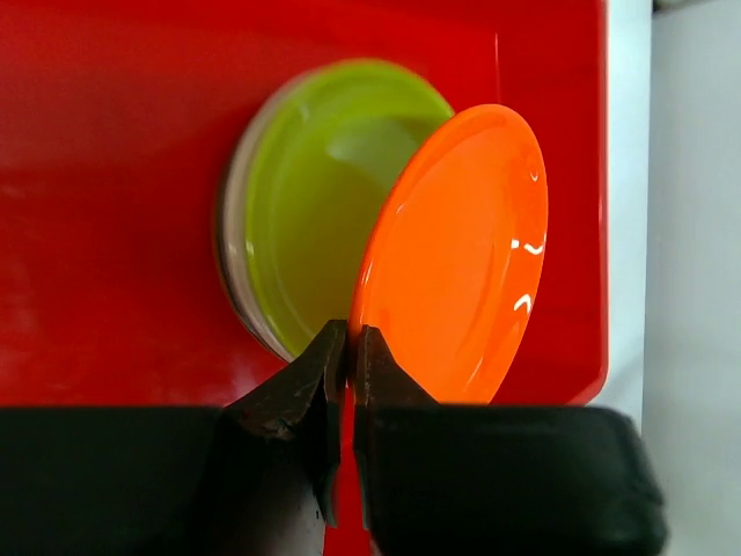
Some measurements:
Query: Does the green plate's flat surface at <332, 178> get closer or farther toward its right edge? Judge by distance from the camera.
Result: Farther
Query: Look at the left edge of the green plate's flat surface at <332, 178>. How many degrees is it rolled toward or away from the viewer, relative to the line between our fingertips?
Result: Toward by 41°
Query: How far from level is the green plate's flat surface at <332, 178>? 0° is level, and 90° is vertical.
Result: 1°
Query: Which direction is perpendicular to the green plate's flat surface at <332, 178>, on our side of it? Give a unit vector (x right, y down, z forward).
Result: (0.65, 0.07, -0.75)
